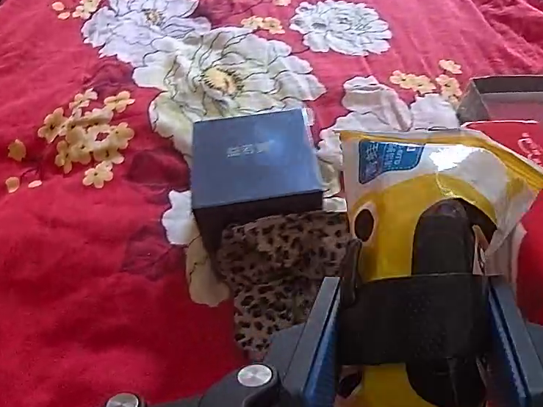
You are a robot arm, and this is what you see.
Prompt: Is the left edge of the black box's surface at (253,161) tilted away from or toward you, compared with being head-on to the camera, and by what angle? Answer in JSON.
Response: {"direction": "away", "degrees": 9}

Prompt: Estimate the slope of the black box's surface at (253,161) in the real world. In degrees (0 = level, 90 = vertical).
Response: 8°

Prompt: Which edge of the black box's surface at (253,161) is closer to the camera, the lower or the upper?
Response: lower

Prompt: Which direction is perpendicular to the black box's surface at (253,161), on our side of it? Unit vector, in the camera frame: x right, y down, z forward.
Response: [-0.09, -0.63, -0.77]

